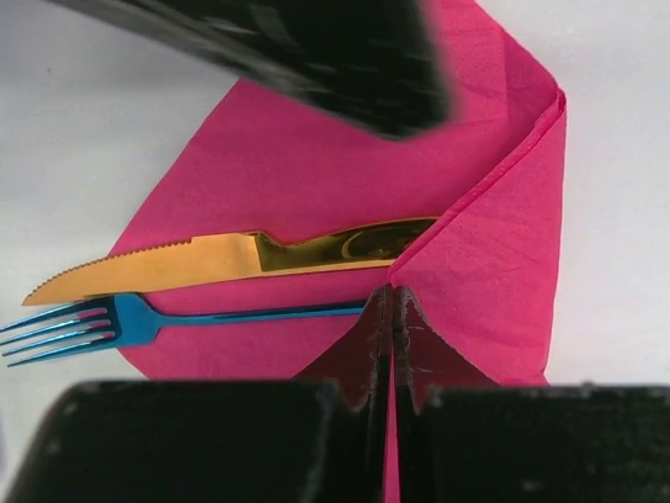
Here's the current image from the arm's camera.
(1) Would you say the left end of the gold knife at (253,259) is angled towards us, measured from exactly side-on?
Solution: no
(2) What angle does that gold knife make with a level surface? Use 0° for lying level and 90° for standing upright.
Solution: 1°
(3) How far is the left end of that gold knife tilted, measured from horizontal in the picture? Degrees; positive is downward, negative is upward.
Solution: 6
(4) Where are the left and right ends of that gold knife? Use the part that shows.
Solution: (21,284) and (438,239)
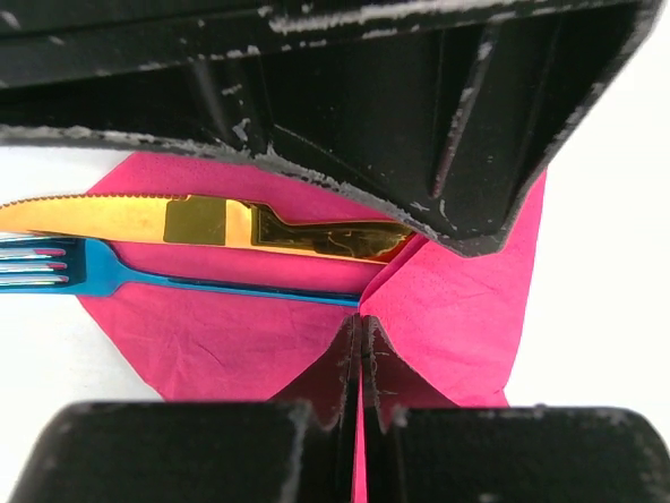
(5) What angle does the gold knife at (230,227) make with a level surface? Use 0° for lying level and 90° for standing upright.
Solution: 1°
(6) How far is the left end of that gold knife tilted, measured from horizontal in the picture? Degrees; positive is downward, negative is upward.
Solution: -6
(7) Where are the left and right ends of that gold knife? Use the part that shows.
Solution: (0,205) and (410,245)
